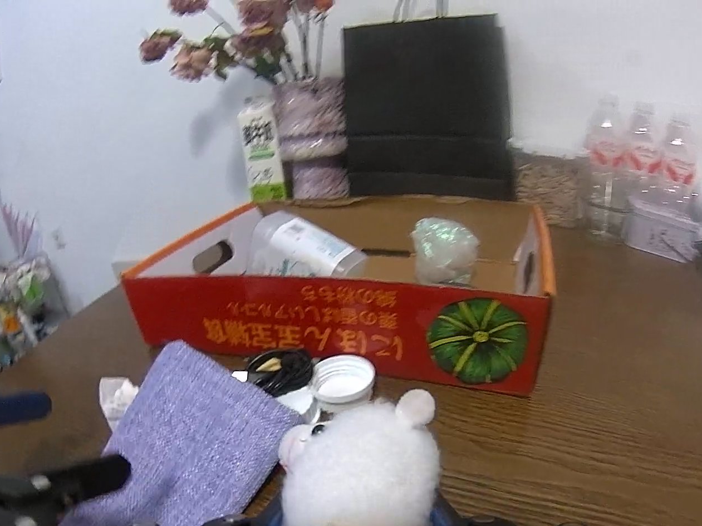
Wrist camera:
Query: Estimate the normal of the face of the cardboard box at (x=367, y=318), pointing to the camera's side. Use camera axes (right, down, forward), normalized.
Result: x=-0.34, y=0.41, z=-0.85
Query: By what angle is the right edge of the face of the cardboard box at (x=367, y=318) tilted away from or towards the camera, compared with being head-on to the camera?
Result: 21 degrees towards.
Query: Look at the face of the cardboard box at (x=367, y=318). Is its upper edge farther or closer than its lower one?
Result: Closer.
